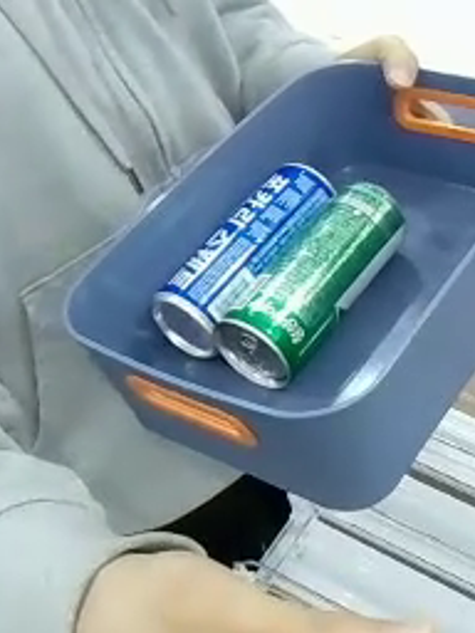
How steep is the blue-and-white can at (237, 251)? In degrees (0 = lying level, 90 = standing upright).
3°
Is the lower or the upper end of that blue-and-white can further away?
the upper end
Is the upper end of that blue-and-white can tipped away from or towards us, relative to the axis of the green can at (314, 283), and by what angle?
away from us by 3°
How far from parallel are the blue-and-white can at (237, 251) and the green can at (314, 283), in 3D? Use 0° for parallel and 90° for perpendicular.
4°
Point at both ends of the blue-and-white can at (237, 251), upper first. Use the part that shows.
(312, 167) and (164, 337)
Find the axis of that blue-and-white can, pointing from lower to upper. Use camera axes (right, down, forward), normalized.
(0.55, -0.68, 0.48)
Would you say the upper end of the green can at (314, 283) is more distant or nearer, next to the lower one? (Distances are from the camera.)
more distant
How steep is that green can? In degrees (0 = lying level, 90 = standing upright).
2°
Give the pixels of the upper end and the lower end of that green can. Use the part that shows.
(392, 196) and (238, 372)
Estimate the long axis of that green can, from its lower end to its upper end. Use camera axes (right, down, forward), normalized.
(0.59, -0.68, 0.44)
